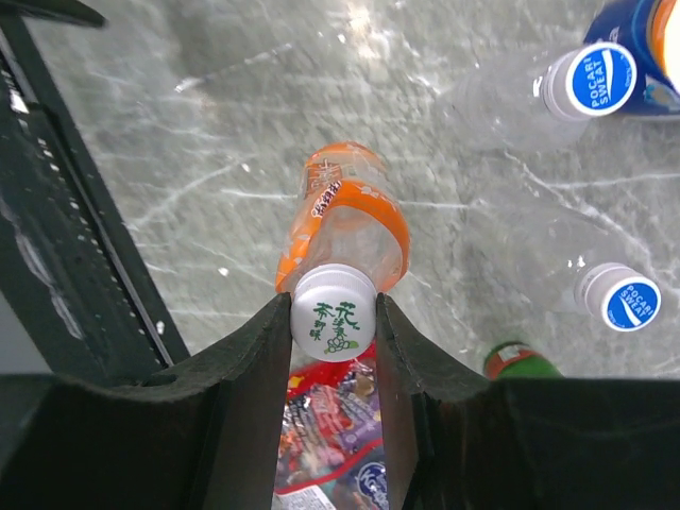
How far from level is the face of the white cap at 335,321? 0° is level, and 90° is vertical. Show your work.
Normal (right, down, forward): [0.01, 0.32, -0.95]
Up: [-0.02, 0.28, -0.96]
Result: 3 degrees.
